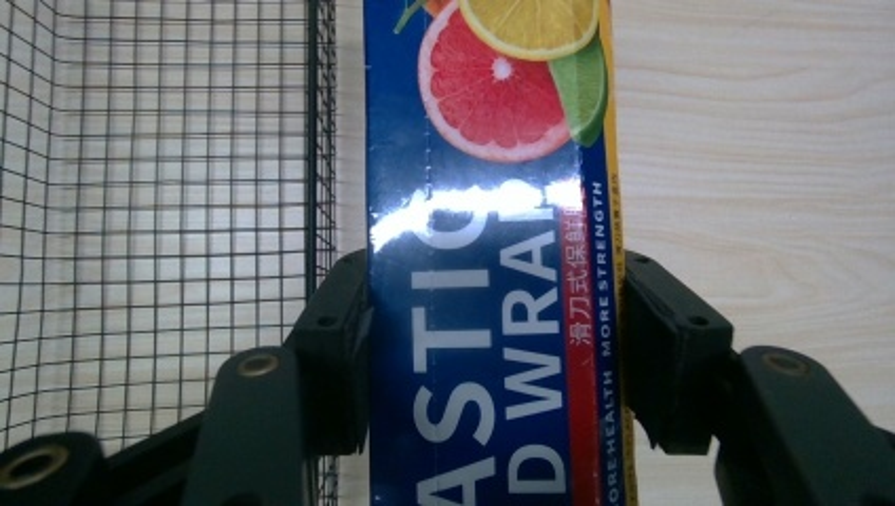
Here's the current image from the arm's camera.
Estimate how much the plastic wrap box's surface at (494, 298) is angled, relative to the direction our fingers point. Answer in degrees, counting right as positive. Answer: 0
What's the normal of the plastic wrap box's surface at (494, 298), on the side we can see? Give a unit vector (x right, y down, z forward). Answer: (0.00, -0.12, -0.99)
